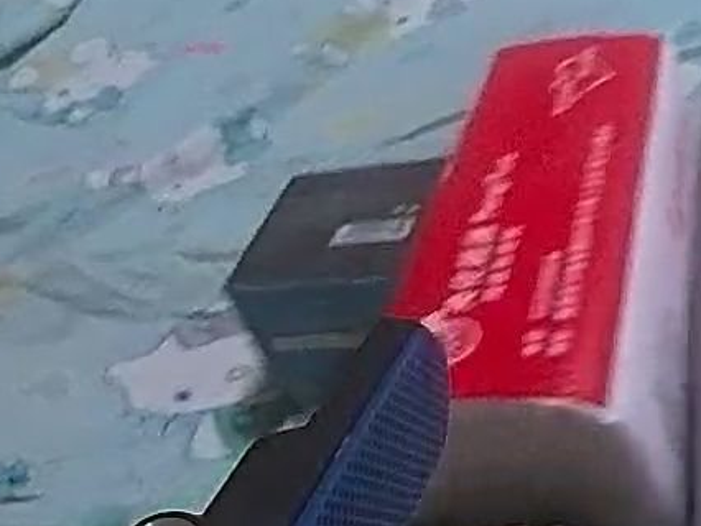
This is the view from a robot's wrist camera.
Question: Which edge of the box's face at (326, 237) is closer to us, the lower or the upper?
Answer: lower

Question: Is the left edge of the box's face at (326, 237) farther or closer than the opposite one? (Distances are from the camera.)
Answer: farther

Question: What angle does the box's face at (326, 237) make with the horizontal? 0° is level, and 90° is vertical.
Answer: 6°

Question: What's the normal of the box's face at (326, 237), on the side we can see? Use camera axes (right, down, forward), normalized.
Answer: [-0.36, -0.75, -0.55]

